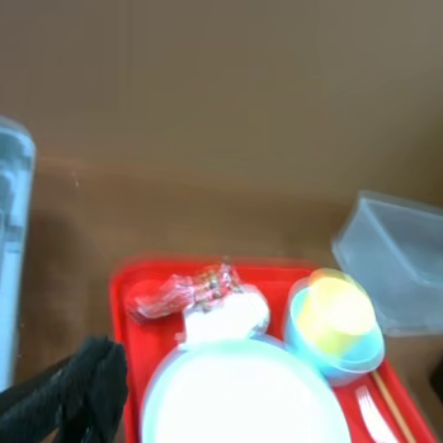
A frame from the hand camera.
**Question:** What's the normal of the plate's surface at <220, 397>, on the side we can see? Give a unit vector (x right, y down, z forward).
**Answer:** [0.37, -0.69, -0.62]

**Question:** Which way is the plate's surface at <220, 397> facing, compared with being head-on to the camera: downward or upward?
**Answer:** Upward

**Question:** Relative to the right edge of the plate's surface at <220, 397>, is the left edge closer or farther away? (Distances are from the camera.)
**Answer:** Closer

